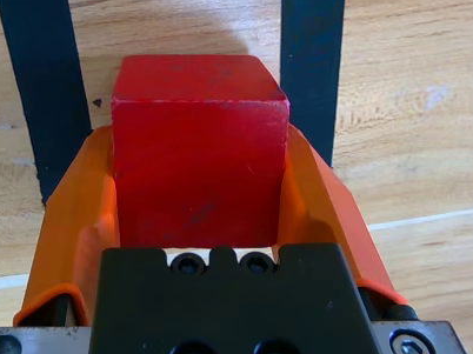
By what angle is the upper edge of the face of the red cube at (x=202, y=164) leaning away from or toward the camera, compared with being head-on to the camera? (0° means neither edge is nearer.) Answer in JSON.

{"direction": "toward", "degrees": 30}

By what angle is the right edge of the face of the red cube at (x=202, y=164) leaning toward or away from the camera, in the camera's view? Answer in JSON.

{"direction": "away", "degrees": 7}

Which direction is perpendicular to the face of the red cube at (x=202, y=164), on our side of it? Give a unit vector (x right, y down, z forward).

[0.17, 0.52, -0.84]

